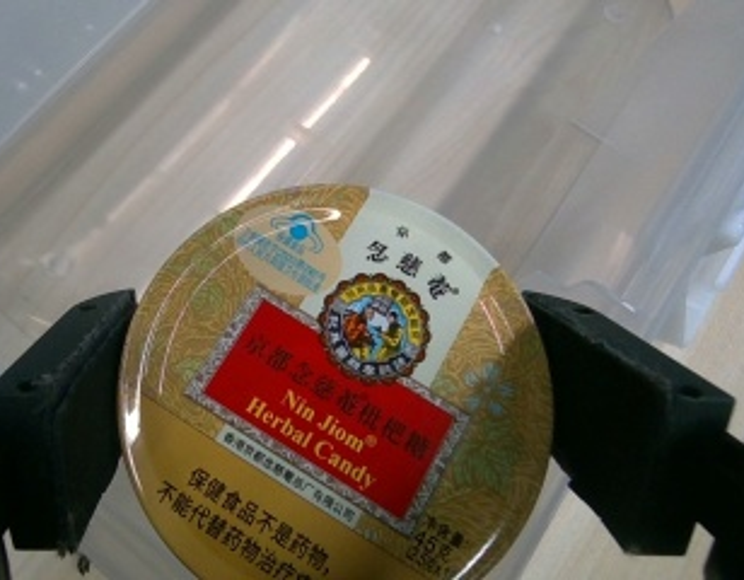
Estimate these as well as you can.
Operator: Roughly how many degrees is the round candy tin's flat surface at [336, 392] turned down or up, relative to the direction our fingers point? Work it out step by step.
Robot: Normal (right, down, forward): x=0.18, y=-0.15, z=-0.97
Fingers: x=-0.16, y=-0.30, z=0.94
Result: 26 deg up
